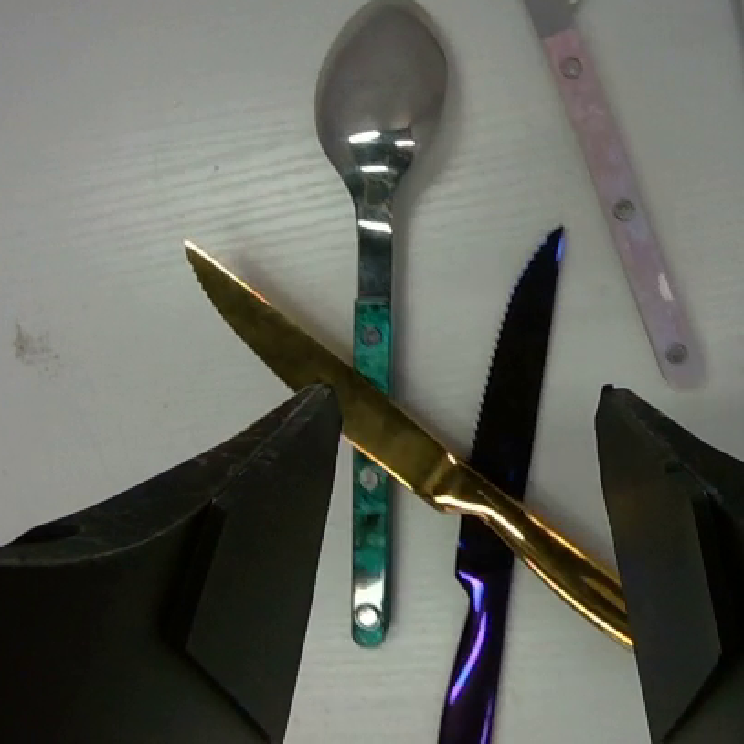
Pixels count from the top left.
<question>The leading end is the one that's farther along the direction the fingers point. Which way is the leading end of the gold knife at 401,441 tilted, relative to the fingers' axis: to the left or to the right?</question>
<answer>to the left</answer>
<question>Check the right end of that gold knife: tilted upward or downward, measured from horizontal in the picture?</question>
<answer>downward</answer>
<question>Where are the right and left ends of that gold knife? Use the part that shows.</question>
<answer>638,633 and 174,255</answer>
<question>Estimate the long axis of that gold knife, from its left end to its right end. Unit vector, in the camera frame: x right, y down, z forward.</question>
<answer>x=0.77, y=0.63, z=-0.07</answer>
